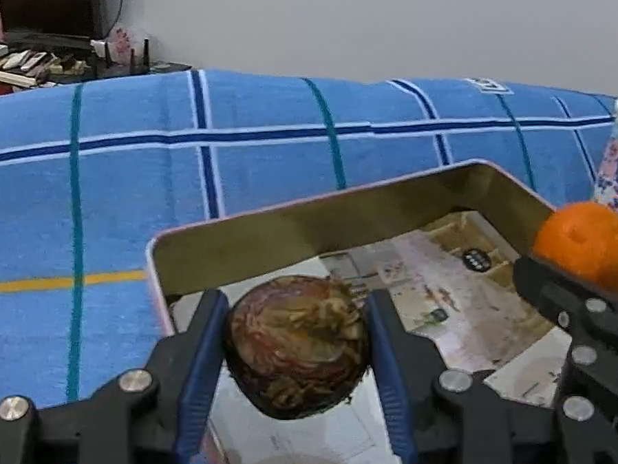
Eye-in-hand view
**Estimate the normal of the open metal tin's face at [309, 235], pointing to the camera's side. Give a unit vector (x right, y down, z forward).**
x=0.46, y=0.64, z=-0.62

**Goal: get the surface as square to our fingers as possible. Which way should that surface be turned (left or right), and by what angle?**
Turn it 28 deg left

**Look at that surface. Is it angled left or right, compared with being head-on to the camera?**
Right

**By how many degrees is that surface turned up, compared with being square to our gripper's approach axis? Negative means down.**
-25

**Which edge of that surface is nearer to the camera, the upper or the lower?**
Upper

